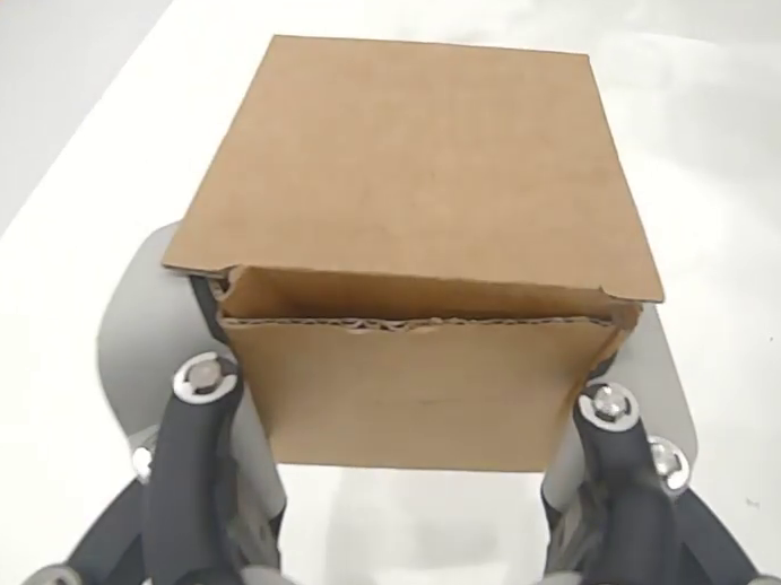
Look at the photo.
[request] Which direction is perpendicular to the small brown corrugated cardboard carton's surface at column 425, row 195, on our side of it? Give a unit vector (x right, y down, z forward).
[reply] x=0.00, y=-0.60, z=-0.80
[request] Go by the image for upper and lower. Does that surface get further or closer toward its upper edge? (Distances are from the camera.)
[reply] further
